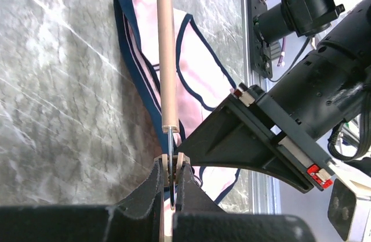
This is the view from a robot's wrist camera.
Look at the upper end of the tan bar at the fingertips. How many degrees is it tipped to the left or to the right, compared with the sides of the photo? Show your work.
Ends: upper <166, 0>; lower <169, 132>
Result: Left by 1°.
